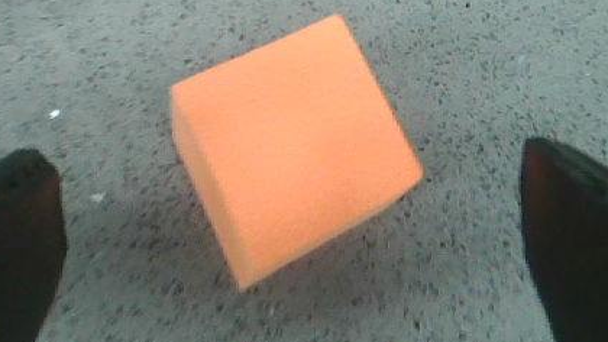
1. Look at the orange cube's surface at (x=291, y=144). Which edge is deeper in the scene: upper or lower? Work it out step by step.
Normal (right, down, forward): (0.15, -0.23, -0.96)
Result: upper
